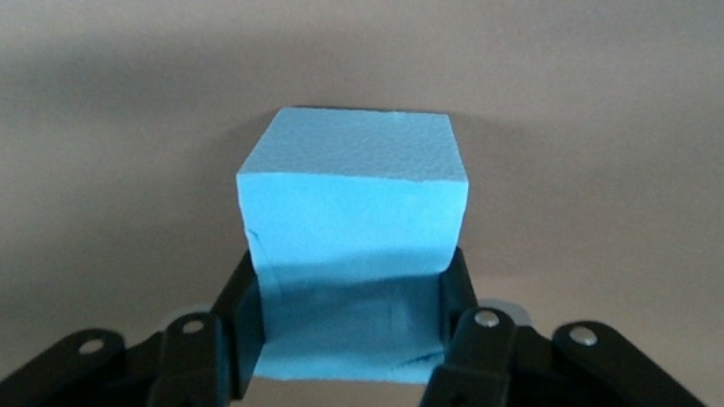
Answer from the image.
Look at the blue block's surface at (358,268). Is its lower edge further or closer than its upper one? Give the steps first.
Normal (right, down, forward): (-0.06, 0.46, -0.89)
Result: further
